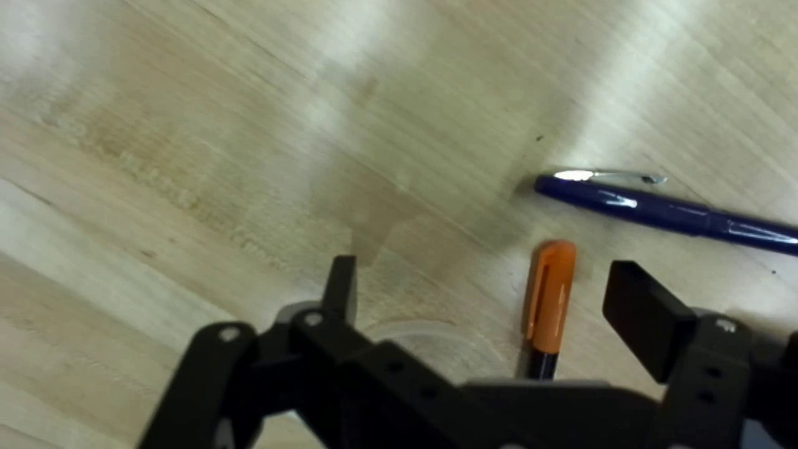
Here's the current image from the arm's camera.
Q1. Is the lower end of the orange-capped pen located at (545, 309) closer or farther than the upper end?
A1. farther

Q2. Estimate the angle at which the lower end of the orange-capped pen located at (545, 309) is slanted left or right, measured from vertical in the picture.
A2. 8° left

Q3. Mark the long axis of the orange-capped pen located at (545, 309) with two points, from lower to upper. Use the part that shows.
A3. (535, 383) and (555, 238)

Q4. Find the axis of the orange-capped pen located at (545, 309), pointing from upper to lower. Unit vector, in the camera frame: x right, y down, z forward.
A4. [-0.05, 0.97, 0.23]

